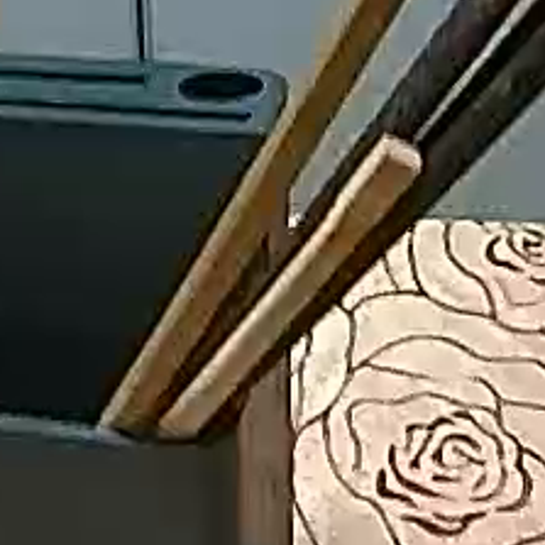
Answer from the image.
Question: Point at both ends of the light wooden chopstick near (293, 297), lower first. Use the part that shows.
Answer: (166, 441) and (419, 150)

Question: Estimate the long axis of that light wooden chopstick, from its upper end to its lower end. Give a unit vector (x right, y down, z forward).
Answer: [-0.50, 0.60, 0.62]

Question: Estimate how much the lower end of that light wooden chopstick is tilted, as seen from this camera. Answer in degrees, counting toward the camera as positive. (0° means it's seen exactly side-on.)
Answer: -39

